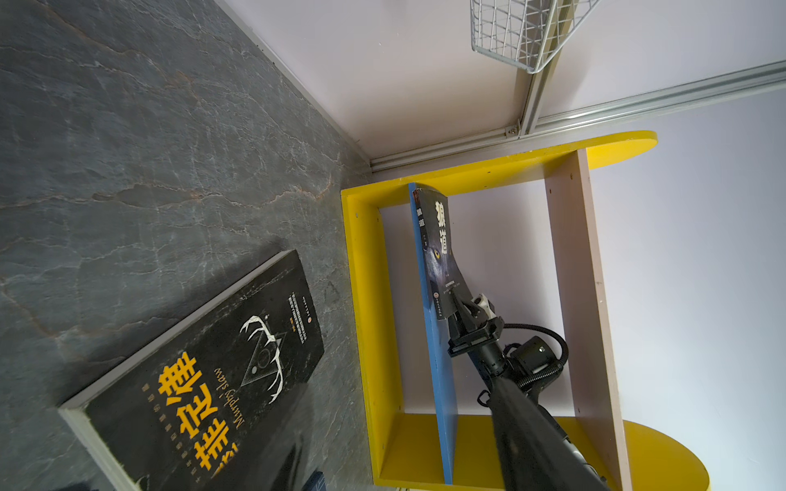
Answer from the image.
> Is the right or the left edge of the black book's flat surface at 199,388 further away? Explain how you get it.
Normal (right, down, forward): (0.96, -0.06, -0.27)
Result: right
